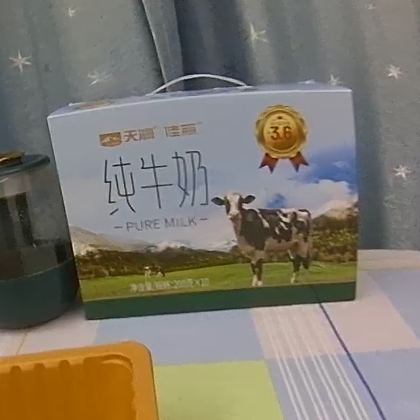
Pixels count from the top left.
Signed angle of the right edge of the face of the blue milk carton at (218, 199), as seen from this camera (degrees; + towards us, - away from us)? -6
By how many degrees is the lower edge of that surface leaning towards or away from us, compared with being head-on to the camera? away by 13°
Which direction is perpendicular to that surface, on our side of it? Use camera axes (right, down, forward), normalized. [0.08, 0.24, -0.97]
